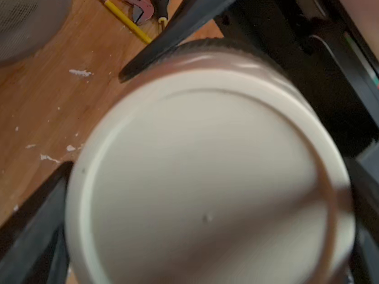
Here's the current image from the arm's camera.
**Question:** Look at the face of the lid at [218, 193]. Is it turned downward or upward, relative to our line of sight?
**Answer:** Downward.

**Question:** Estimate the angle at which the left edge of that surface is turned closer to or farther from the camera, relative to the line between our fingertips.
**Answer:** 0 degrees.

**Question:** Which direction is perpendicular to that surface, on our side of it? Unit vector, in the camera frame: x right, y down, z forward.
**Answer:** (-0.05, 0.40, -0.91)

